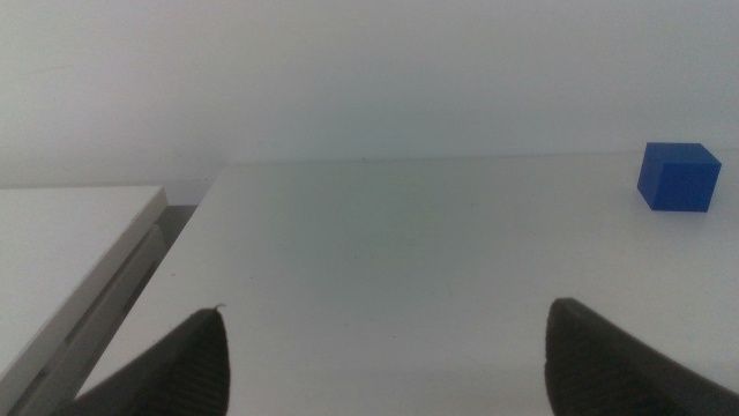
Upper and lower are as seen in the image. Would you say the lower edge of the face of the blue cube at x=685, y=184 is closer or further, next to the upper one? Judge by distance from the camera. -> Further
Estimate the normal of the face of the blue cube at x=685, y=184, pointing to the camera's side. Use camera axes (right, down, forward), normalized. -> [-0.17, 0.53, -0.83]
